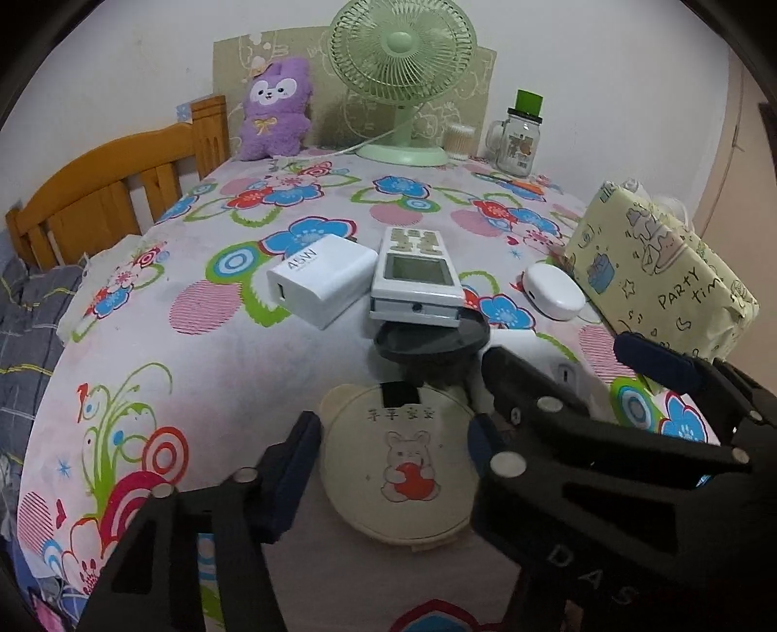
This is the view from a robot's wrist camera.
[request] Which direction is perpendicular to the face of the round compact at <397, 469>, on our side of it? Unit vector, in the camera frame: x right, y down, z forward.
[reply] [0.06, -0.65, -0.75]
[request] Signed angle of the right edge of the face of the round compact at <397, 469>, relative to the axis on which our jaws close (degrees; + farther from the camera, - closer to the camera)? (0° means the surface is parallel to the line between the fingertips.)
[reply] 3
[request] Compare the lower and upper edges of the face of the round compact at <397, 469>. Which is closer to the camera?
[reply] the lower edge
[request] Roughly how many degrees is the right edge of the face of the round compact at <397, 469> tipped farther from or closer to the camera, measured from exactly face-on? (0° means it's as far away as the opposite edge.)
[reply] 5° farther from the camera
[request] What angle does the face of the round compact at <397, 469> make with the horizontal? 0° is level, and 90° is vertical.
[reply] 6°
